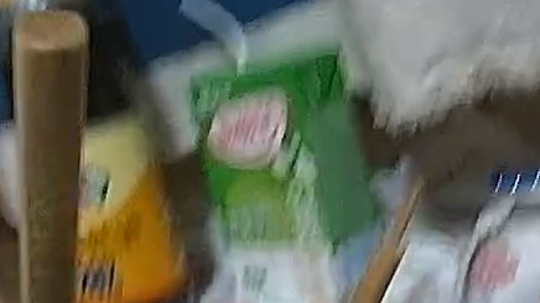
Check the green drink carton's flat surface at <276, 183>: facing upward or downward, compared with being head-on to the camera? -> down
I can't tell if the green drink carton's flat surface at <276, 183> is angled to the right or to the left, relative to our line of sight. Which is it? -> left
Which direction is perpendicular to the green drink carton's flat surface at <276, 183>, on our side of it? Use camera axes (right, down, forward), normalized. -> x=-0.61, y=0.25, z=-0.75
